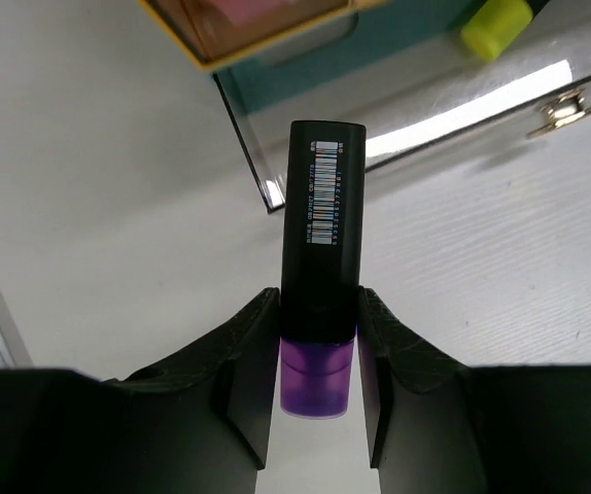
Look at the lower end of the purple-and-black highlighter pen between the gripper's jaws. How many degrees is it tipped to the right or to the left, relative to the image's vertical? 4° to the left
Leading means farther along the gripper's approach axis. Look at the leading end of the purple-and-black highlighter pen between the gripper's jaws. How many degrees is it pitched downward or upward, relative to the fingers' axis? 50° upward
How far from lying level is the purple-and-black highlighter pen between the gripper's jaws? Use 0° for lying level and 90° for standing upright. 7°
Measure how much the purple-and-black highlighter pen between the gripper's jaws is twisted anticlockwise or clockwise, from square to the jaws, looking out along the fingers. 6° clockwise
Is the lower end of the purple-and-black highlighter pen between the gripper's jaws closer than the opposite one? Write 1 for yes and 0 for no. 0
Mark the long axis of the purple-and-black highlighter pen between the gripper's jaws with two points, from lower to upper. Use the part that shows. 310,418 and 331,121
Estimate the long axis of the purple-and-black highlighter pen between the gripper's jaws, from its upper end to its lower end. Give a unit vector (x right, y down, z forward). [-0.06, 0.98, 0.19]
